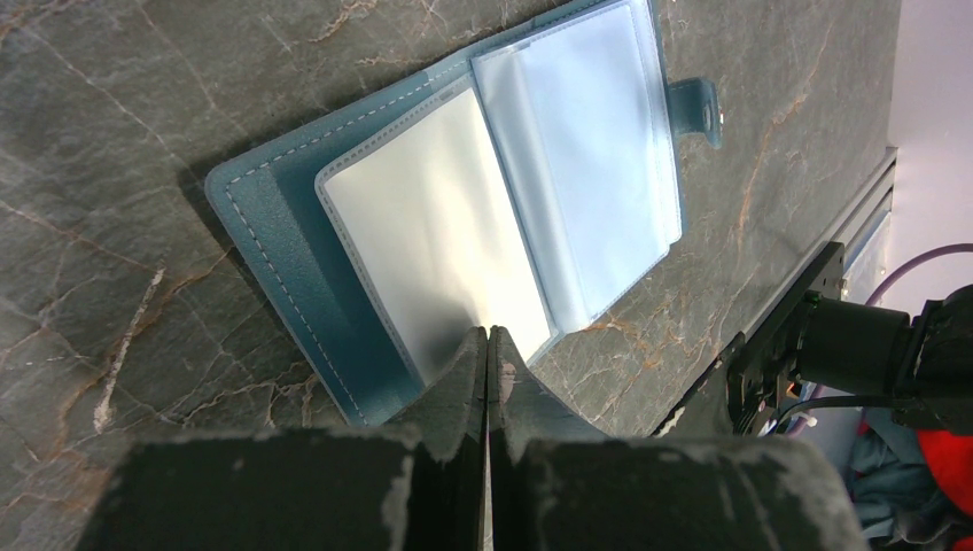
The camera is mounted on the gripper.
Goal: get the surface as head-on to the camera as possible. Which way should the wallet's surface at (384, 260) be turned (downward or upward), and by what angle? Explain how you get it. Normal (right, down, forward): [0.57, 0.24, -0.78]
Result: turn it 14° up
